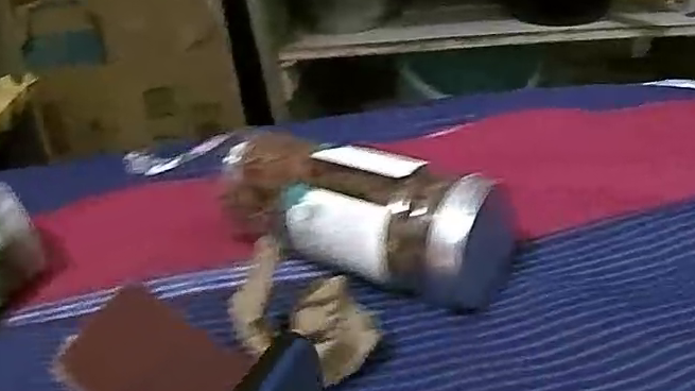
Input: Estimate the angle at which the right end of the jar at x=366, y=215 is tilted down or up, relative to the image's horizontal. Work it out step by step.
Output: Ends: right x=510, y=260; left x=223, y=167
Result: down by 18°
